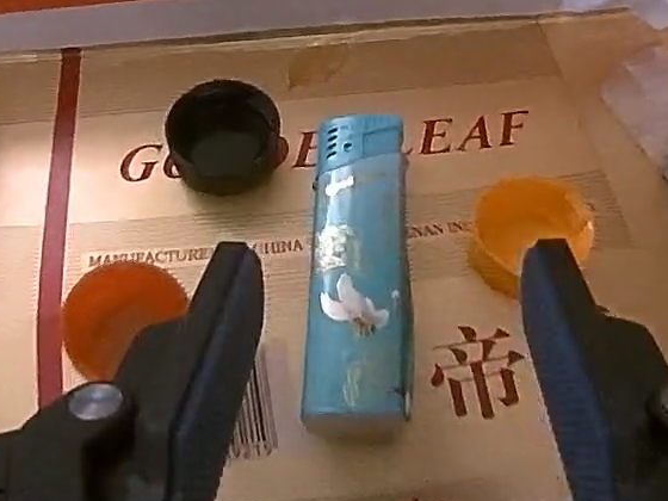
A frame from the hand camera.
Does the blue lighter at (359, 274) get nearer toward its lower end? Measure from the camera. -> yes
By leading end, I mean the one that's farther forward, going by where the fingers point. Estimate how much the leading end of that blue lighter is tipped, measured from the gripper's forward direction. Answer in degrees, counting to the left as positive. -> 1
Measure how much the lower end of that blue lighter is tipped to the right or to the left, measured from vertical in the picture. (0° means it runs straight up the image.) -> 1° left
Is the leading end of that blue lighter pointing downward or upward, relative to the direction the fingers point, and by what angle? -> 31° up
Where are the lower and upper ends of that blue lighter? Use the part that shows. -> (358, 434) and (361, 113)
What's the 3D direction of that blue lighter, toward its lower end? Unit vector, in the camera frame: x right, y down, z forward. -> x=-0.03, y=0.87, z=-0.49
